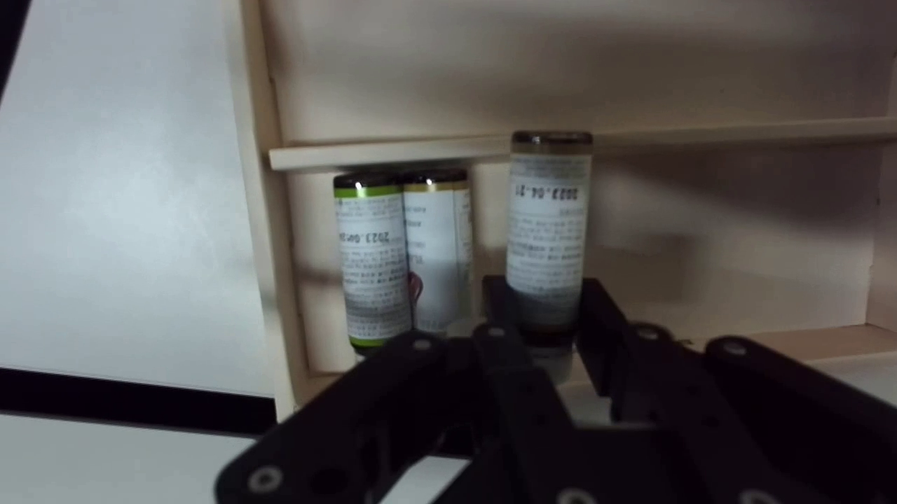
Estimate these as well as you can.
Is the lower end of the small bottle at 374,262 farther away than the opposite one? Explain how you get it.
Ends: lower 384,353; upper 363,172
Axis, upper to lower (right, down, forward): [0.08, 0.97, 0.21]
Result: yep
